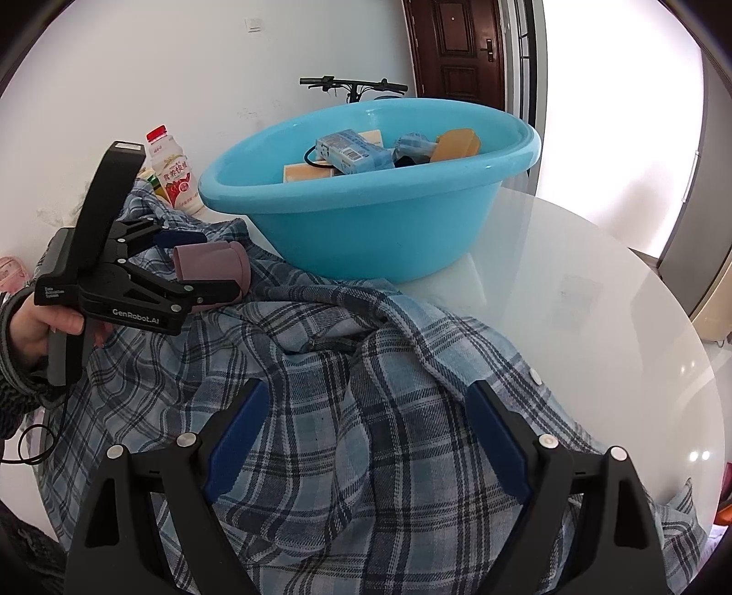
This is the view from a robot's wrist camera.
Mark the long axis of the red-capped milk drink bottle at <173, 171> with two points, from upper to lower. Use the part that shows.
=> <156, 129> and <193, 214>
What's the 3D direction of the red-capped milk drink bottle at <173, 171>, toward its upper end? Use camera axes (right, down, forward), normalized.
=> (-0.18, -0.71, -0.68)
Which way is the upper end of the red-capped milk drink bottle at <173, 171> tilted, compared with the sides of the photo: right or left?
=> Left.
